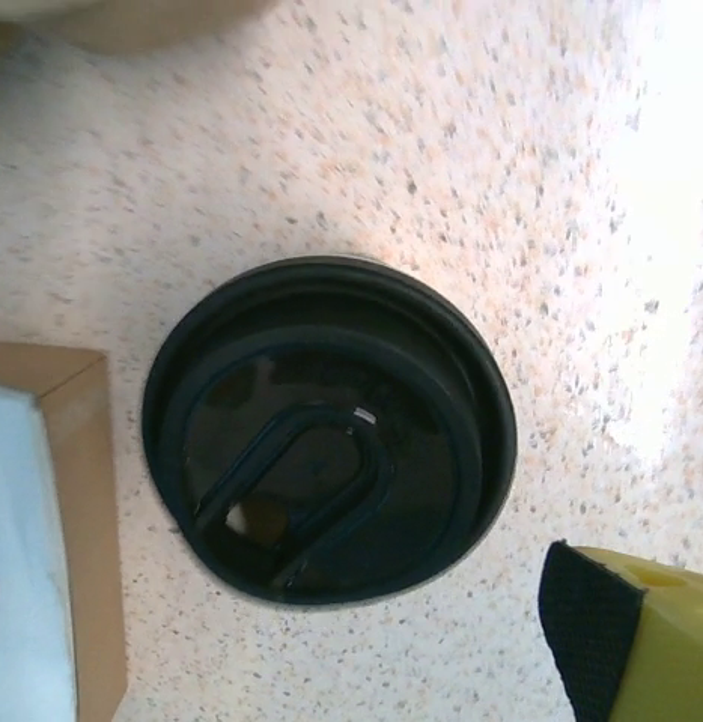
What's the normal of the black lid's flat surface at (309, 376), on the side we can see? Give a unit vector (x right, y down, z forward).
[-0.05, 0.35, -0.94]
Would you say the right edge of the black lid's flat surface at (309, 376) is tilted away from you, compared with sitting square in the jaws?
no
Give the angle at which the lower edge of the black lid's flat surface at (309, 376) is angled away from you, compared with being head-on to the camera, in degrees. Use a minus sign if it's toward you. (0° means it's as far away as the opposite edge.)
22
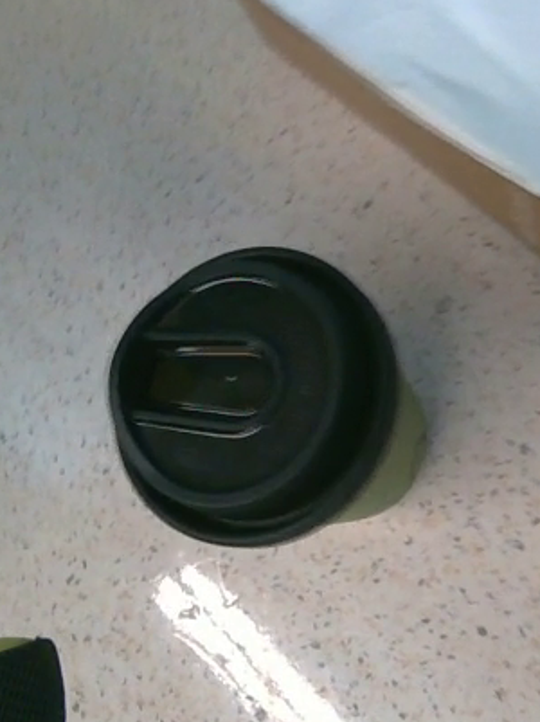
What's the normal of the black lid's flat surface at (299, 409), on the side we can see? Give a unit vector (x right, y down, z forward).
[-0.45, -0.29, -0.84]
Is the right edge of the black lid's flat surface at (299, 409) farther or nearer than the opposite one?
nearer
